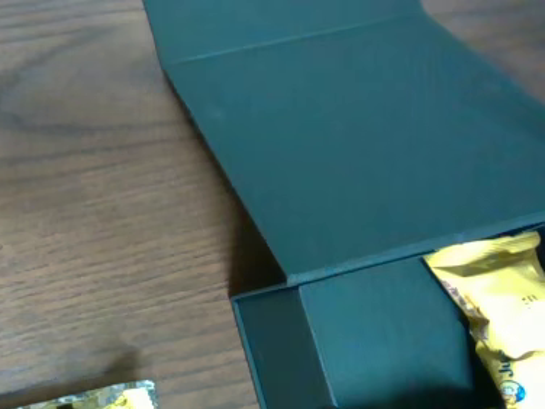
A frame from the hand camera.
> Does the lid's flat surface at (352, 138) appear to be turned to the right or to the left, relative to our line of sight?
Right
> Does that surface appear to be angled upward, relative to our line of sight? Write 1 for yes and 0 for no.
1
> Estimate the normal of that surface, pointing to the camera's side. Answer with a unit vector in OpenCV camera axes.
[0.22, -0.65, -0.73]
